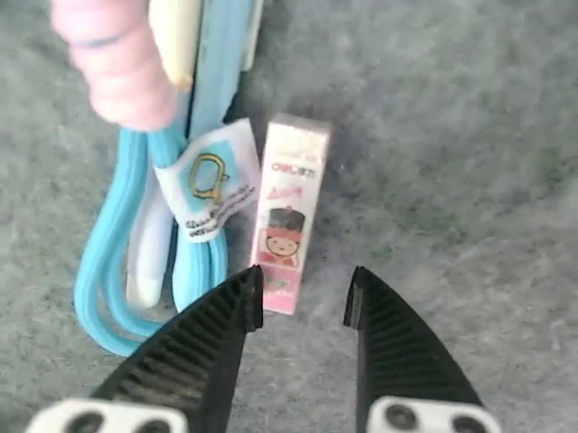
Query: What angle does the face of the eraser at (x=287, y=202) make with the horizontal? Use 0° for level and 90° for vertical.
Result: 3 degrees.
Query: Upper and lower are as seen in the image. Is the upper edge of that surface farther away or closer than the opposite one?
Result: Closer.
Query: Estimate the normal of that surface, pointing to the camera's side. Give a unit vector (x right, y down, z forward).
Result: [-0.08, 0.47, -0.88]
